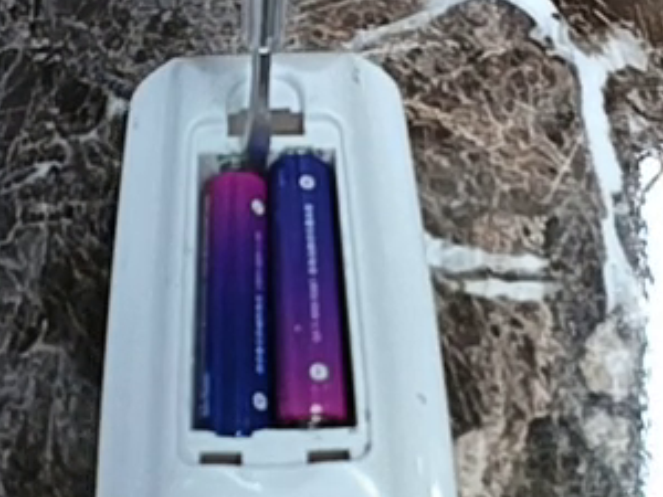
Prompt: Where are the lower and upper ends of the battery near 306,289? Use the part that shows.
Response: 314,427 and 298,151

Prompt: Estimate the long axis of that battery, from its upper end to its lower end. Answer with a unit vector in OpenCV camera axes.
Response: [0.07, 0.88, -0.47]

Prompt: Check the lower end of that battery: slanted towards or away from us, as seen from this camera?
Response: Towards us.

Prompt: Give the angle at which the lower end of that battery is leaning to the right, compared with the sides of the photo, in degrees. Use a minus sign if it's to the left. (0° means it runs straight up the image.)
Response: 3

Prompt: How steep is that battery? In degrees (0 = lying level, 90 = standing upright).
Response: 10 degrees.

